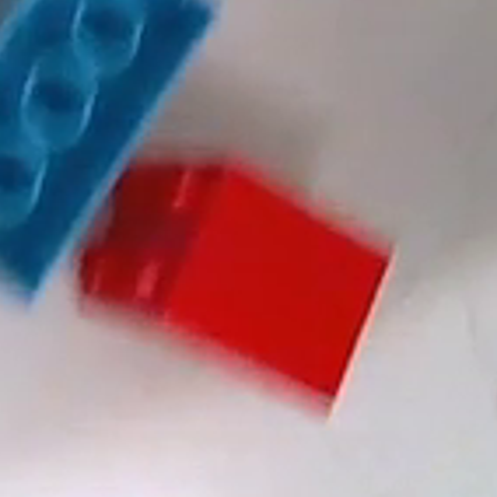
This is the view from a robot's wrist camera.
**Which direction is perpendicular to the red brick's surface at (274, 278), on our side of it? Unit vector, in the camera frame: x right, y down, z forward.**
x=0.53, y=0.07, z=-0.85

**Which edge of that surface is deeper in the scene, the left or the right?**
right

